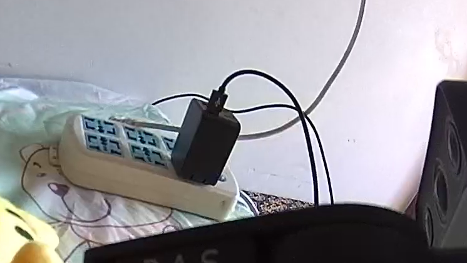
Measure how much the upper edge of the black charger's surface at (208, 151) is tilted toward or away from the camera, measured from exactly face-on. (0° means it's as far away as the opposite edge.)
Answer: 28° toward
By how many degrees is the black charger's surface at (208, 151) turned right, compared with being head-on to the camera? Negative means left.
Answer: 14
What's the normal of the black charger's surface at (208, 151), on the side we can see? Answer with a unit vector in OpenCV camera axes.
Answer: [0.27, 0.43, -0.87]
